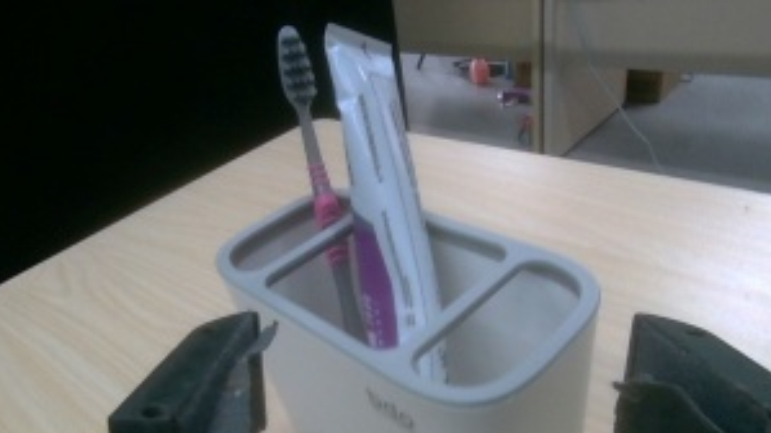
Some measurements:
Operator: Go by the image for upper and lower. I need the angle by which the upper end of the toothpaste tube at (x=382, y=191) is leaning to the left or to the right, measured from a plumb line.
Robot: 0°
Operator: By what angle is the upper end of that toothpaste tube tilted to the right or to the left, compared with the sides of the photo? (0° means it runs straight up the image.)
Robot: 10° left
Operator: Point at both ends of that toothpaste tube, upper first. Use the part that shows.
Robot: (x=351, y=20) and (x=411, y=343)
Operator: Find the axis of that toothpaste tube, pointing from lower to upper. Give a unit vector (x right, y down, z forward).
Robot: x=-0.18, y=-0.98, z=-0.01
